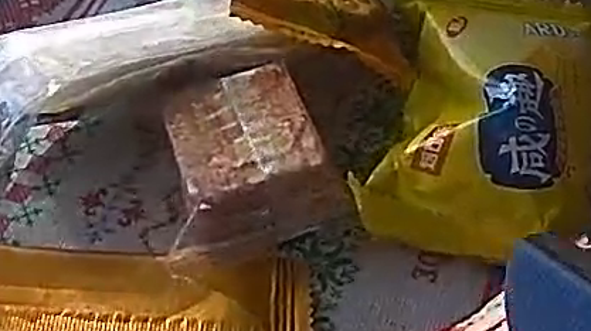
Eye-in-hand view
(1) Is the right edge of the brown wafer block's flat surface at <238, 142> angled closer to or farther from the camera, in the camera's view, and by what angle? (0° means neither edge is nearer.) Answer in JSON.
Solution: {"direction": "closer", "degrees": 5}
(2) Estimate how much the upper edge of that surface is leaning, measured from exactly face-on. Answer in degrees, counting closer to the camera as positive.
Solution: -39
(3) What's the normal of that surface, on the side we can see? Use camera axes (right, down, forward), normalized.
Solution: [-0.03, -0.61, -0.79]
